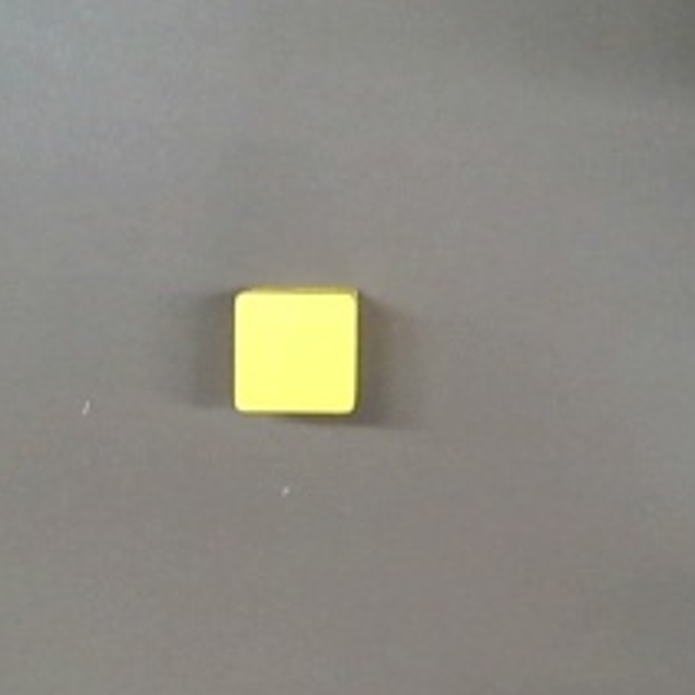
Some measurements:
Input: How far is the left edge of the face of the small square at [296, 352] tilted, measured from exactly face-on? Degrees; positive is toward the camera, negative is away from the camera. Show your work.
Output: Normal (right, down, forward): [-0.02, 0.08, -1.00]
Result: -4
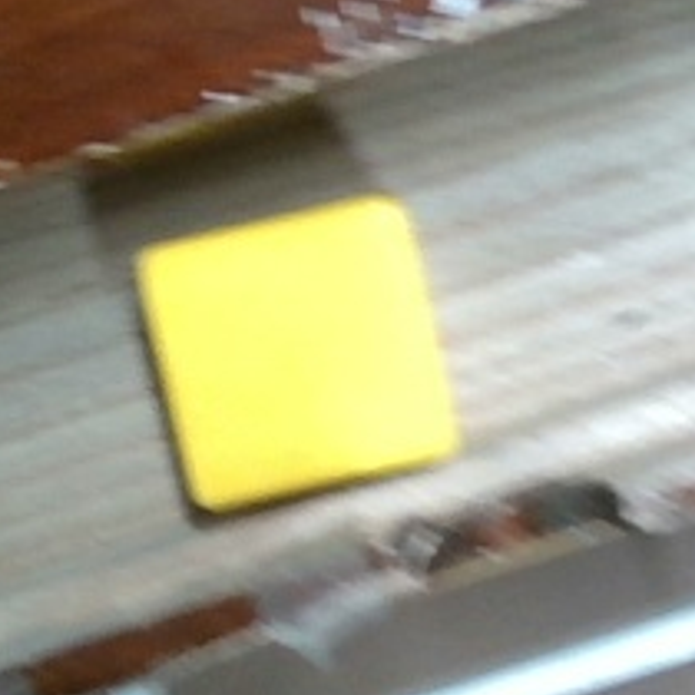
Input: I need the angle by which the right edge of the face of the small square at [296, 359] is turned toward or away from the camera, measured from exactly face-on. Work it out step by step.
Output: Normal (right, down, forward): [-0.06, 0.00, -1.00]
Result: Toward by 6 deg.
